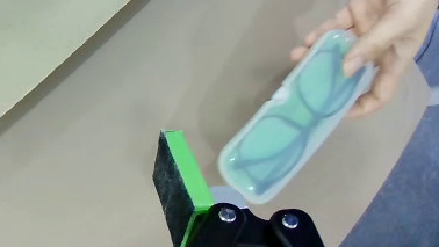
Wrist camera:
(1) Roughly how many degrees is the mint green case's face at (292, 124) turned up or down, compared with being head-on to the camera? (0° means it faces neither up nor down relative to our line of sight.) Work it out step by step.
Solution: Normal (right, down, forward): x=0.06, y=0.08, z=-0.99
Result: 5 deg down
